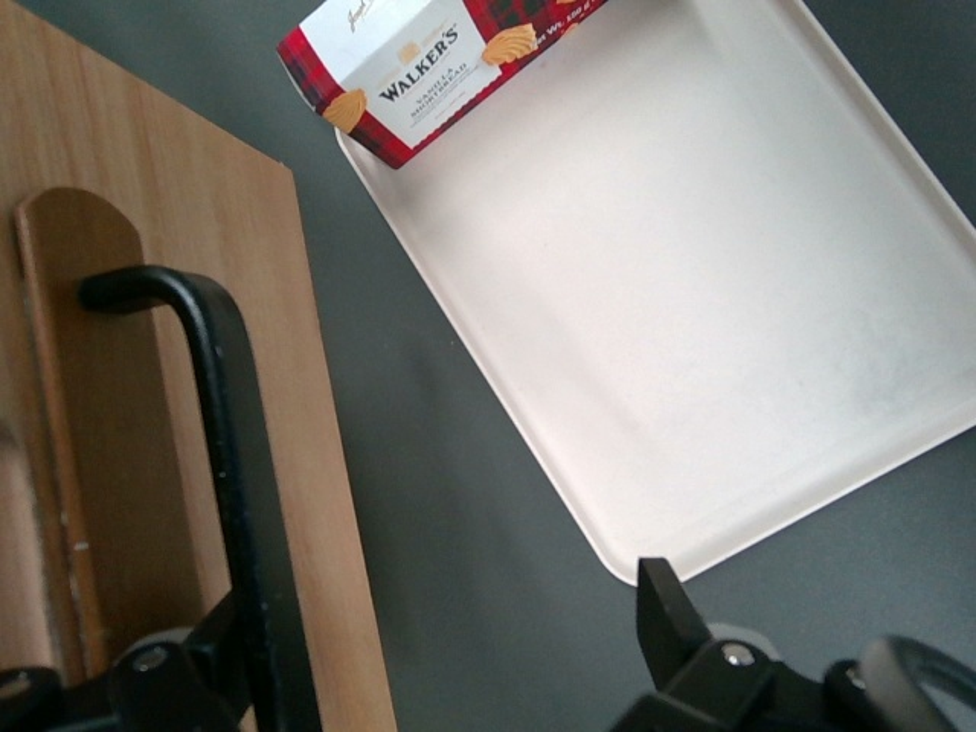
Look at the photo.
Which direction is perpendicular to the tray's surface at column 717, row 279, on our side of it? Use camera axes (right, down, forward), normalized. x=-0.24, y=0.03, z=-0.97
